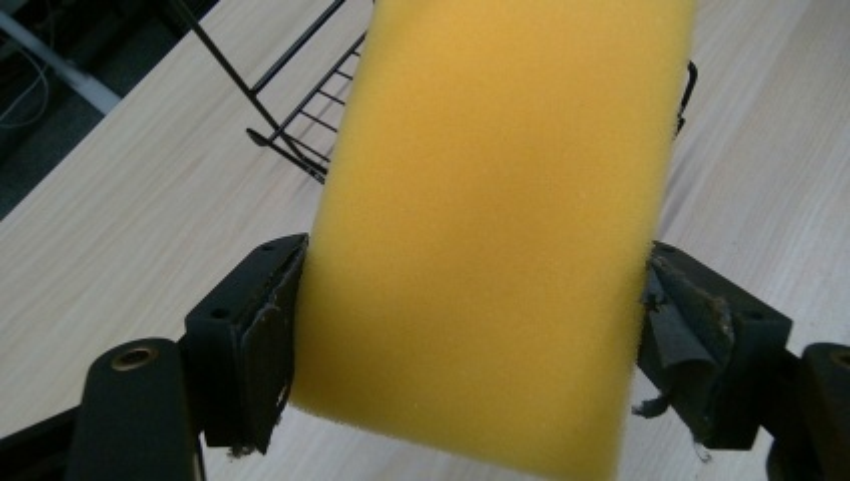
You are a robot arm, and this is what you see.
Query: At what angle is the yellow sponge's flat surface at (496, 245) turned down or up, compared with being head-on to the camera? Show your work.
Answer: Normal (right, down, forward): [-0.08, -0.08, -0.99]
Result: 4° up
